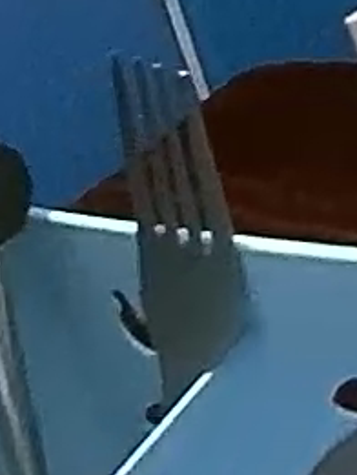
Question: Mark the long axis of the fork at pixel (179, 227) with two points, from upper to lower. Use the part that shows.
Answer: (155, 55) and (212, 399)

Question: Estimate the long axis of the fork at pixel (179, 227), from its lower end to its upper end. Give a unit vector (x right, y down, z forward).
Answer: [-0.13, -0.89, -0.43]

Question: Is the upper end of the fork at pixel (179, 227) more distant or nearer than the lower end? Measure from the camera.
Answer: Nearer

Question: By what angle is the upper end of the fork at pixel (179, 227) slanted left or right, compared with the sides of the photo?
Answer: 9° left

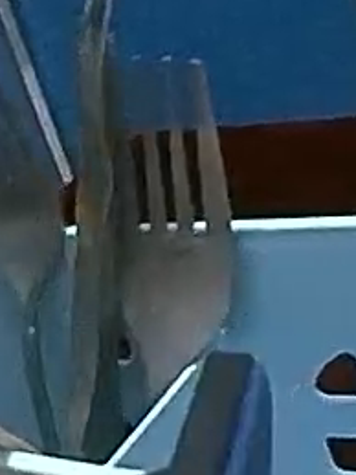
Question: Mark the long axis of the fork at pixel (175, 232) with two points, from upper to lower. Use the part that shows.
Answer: (178, 59) and (175, 404)

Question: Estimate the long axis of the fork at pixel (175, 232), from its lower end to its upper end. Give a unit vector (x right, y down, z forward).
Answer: [0.01, -0.90, -0.43]

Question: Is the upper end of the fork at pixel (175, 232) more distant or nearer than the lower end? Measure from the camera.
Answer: Nearer

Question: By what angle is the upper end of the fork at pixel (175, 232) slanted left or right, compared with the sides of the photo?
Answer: 1° right

